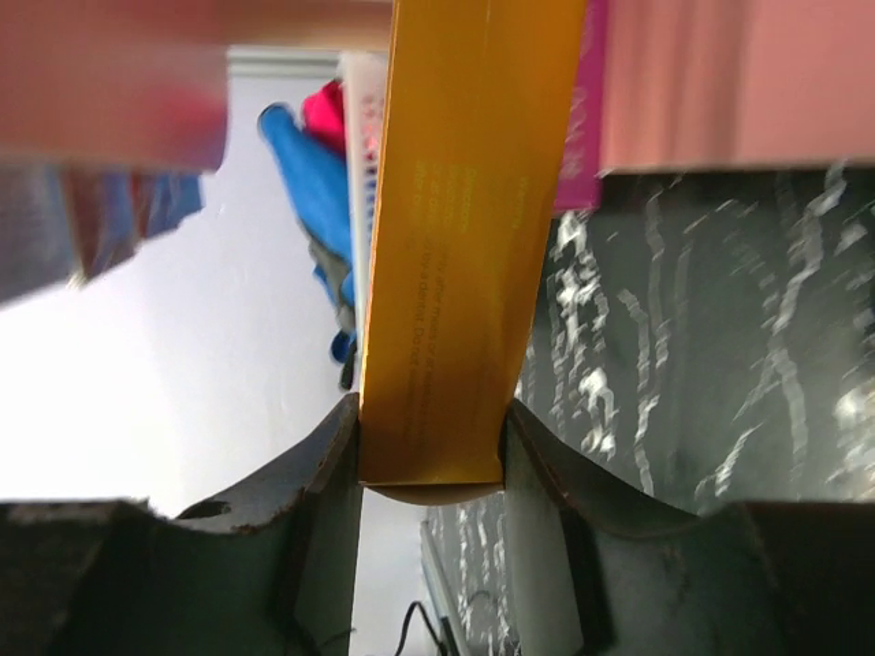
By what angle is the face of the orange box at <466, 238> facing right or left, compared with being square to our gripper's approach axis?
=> right by 9°
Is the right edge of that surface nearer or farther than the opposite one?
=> farther
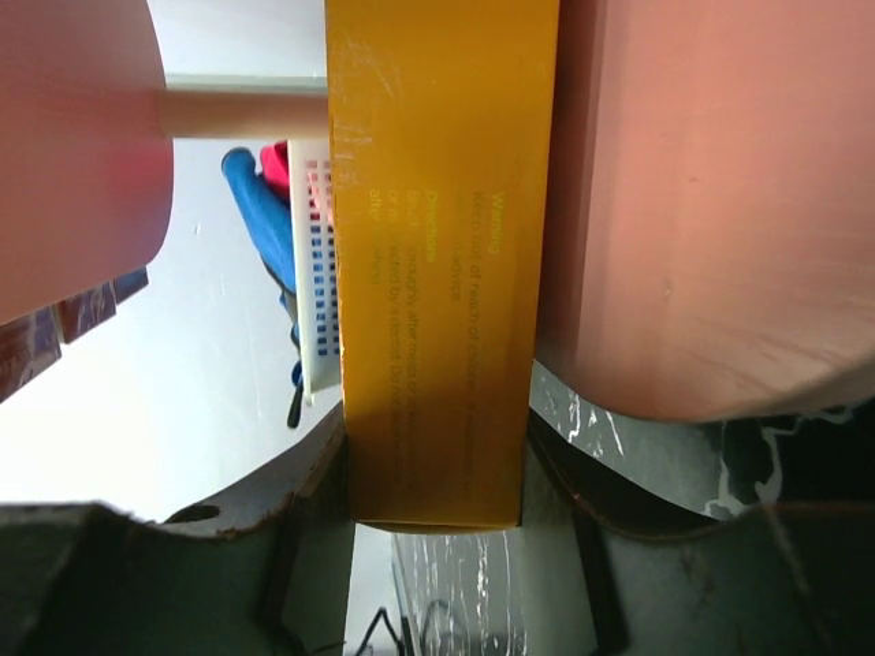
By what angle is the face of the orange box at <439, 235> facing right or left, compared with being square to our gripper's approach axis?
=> 0°
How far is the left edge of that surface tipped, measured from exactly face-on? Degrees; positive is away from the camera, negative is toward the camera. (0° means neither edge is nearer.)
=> 0
